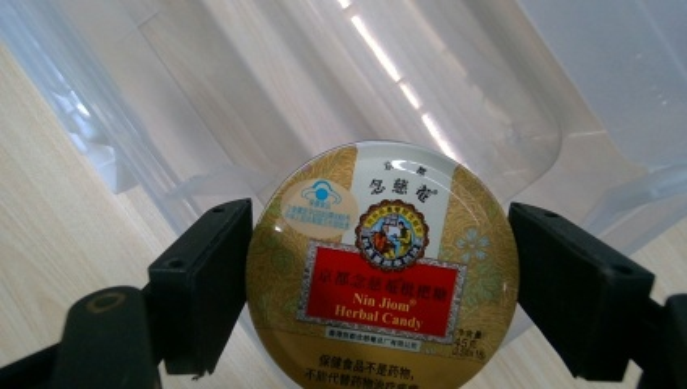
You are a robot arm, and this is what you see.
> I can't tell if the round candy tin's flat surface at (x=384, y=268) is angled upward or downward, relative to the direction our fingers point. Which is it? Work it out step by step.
Normal (right, down, forward): x=-0.02, y=0.04, z=-1.00
Fingers: x=-0.01, y=-0.31, z=0.95
Result: up
